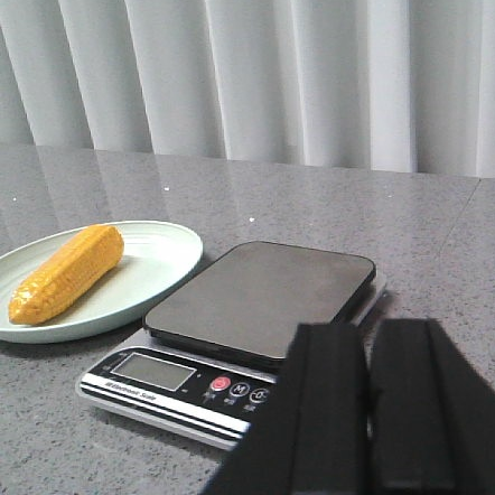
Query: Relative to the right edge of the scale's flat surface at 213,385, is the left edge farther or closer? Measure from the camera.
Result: farther
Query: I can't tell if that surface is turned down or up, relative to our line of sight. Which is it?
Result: up
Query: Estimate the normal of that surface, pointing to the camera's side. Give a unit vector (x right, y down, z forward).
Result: [-0.21, -0.83, -0.52]
